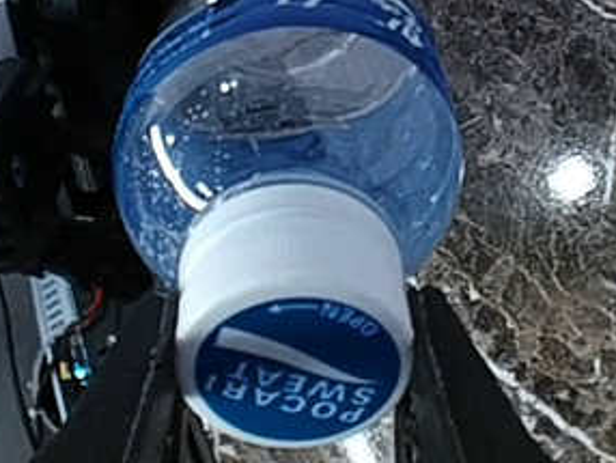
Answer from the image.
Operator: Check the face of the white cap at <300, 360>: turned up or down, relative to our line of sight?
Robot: Down
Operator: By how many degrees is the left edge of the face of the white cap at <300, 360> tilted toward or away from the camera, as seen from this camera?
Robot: 6 degrees toward
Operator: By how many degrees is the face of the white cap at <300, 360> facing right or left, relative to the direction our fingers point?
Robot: 5 degrees right
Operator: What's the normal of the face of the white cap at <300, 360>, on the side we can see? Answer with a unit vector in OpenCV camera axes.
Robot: (0.09, 0.50, -0.86)
